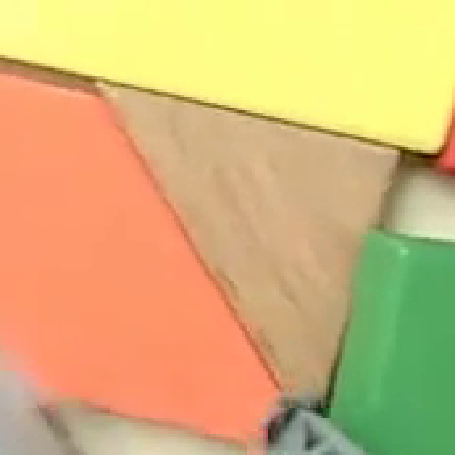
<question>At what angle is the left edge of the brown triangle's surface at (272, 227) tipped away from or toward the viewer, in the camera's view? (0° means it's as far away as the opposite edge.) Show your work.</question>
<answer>Normal (right, down, forward): x=0.11, y=0.10, z=-0.99
Result: Toward by 8°</answer>
